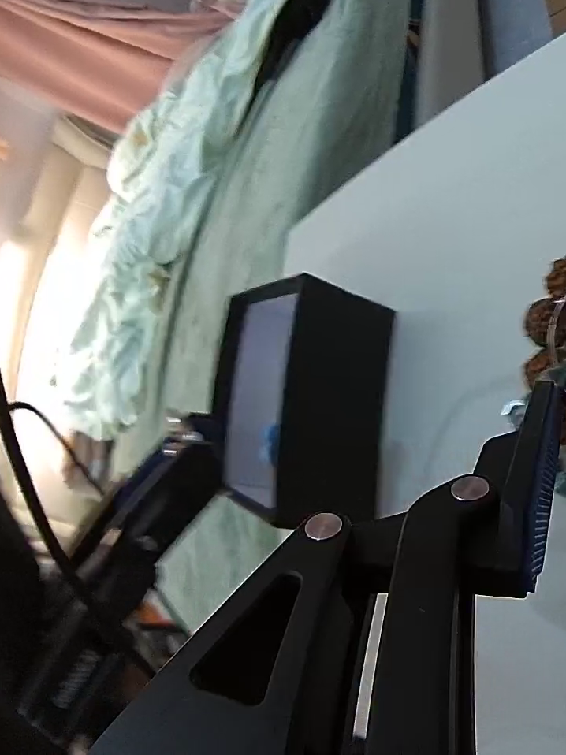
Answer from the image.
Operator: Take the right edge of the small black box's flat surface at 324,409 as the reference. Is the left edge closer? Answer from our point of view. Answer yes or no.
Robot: yes
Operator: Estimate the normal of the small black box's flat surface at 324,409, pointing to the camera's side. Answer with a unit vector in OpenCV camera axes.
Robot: [0.44, 0.01, -0.90]
